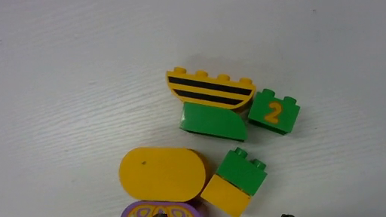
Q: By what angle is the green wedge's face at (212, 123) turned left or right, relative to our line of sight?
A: Left by 6°
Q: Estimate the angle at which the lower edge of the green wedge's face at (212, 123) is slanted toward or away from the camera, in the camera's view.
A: Toward by 5°
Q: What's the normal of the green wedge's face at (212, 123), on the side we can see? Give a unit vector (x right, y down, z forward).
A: (-0.17, -0.14, -0.98)
